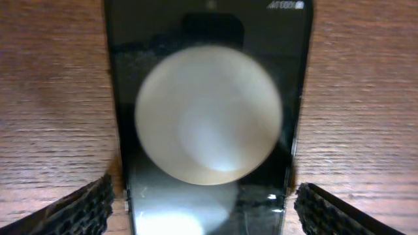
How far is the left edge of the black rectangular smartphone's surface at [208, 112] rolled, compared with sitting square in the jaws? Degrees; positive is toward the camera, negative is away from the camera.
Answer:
3
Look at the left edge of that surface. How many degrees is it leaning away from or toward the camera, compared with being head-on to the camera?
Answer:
3 degrees toward.
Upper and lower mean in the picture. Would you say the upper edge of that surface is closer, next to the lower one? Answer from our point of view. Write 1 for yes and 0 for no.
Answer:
1
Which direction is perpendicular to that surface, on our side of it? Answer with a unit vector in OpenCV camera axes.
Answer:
x=0.05, y=0.28, z=-0.96
